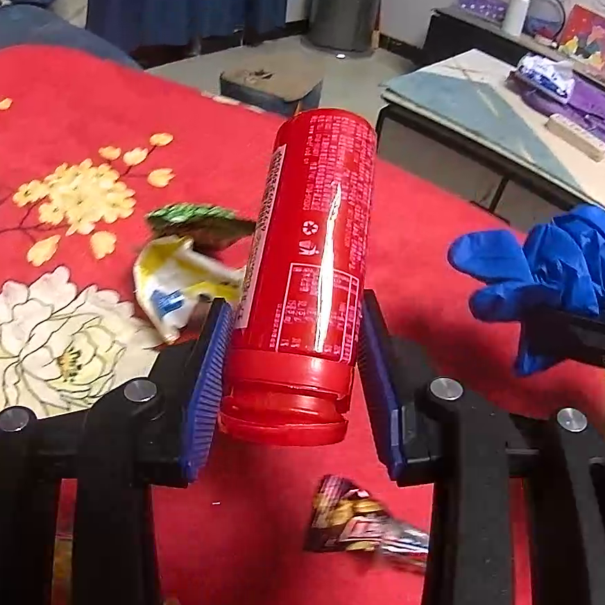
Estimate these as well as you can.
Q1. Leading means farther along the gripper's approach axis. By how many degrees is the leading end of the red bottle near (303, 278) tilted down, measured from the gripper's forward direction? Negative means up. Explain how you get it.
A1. Ends: upper (328, 108); lower (275, 446)
Axis, lower to upper (right, down, forward): [0.14, -0.95, 0.28]
Fingers: [-0.04, -0.47, 0.88]
Result: -46

